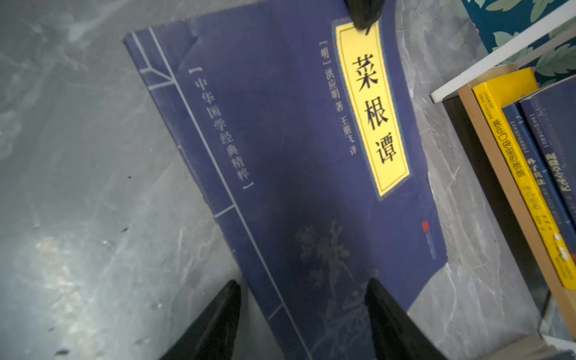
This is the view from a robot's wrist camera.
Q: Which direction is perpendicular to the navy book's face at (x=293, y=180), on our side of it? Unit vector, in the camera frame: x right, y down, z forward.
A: [0.48, -0.01, -0.88]
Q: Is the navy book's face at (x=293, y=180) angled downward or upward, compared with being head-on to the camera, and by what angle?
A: 1 degree upward.
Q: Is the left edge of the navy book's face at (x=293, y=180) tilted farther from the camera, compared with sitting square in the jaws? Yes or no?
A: No.
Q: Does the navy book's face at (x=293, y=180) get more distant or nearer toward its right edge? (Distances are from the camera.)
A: More distant.
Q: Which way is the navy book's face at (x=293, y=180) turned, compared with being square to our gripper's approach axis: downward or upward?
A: Upward.
